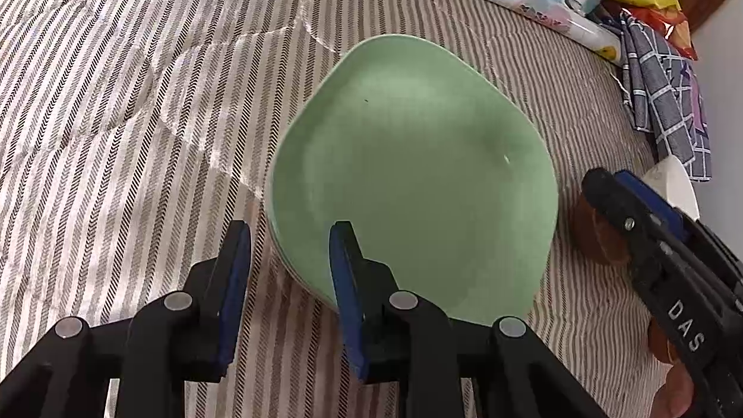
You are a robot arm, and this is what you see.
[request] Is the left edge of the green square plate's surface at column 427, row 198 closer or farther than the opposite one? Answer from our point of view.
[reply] Closer.
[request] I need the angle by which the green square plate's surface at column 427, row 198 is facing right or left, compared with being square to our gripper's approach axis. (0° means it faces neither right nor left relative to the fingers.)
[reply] Right by 3°.
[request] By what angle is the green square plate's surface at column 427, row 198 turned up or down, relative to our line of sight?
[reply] Up by 16°.
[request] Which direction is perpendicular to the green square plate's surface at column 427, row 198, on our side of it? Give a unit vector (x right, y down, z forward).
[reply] x=0.27, y=-0.22, z=-0.94
